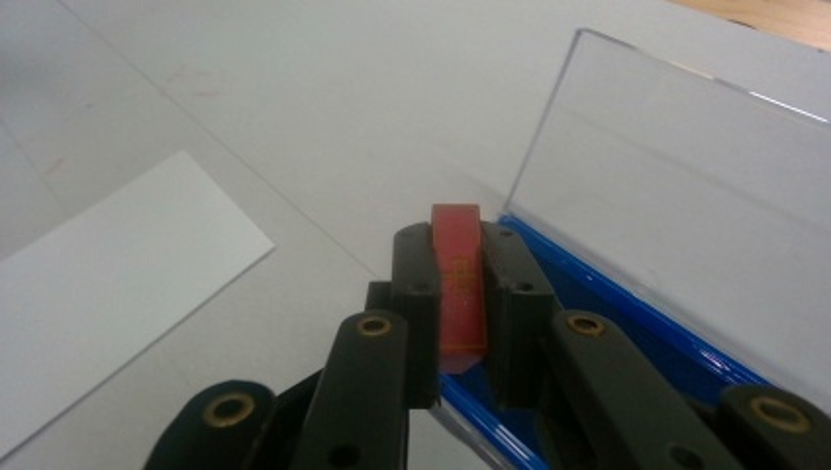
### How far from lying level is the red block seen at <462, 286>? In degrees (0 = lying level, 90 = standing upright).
7°.

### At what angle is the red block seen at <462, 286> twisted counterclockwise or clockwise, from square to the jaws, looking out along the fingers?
0°.

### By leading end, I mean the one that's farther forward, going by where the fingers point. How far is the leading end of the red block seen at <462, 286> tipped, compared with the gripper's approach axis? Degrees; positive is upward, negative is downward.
46

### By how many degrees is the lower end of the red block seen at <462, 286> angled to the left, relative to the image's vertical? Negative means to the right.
-3

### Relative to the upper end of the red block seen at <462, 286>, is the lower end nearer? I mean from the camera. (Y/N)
Y

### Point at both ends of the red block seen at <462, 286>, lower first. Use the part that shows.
<466, 373> and <458, 203>

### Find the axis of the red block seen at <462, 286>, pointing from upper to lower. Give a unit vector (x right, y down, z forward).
[0.00, 0.90, -0.44]

